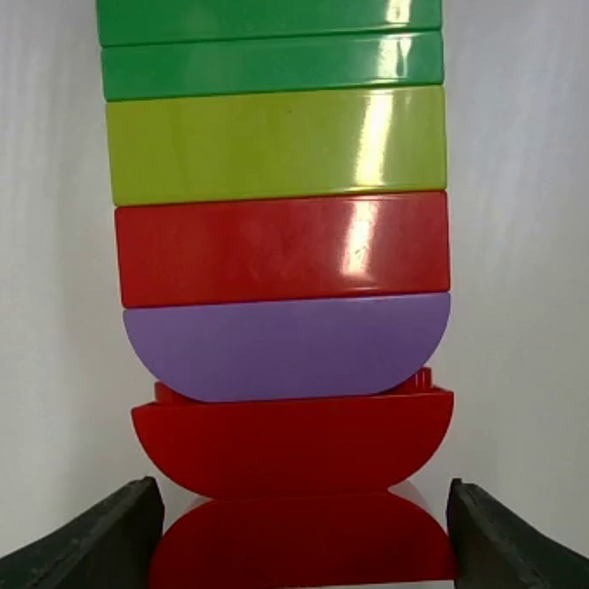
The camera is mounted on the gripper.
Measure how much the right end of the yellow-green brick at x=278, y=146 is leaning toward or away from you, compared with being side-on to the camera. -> Toward by 3 degrees
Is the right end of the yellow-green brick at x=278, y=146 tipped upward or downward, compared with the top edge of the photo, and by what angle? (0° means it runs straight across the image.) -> Up by 3 degrees
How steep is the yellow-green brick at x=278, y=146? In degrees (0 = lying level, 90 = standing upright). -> 7 degrees
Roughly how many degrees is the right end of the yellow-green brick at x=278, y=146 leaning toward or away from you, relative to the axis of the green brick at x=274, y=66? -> 0 degrees
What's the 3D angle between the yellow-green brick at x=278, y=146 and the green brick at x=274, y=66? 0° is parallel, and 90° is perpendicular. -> 0 degrees
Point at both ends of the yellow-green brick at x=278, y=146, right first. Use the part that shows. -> x=445, y=137 and x=107, y=157
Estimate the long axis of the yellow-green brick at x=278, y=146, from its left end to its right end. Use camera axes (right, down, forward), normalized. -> [1.00, -0.06, -0.05]
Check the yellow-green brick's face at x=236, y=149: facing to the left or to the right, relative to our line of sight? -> Left
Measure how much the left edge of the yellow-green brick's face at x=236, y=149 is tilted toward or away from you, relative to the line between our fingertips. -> Away by 1 degree
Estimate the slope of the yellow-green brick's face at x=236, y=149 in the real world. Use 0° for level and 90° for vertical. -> 8 degrees
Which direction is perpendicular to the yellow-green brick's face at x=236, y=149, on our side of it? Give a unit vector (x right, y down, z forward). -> [-0.07, -0.02, -1.00]
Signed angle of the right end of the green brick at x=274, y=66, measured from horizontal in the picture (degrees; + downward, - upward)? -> -3
